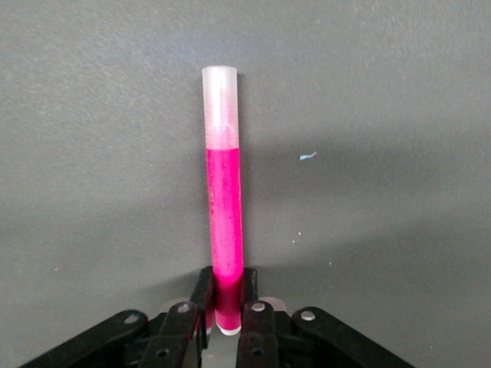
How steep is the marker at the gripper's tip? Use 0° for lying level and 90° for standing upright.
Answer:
1°.
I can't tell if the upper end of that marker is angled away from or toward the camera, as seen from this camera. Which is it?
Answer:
Toward.
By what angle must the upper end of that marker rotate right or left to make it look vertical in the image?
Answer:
Turn it 3° right.
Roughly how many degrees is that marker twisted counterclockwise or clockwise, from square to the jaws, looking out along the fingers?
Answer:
1° counterclockwise.
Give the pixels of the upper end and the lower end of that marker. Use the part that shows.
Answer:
[218, 66] and [232, 334]
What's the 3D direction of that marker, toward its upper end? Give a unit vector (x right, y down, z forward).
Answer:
[-0.04, -0.98, -0.18]
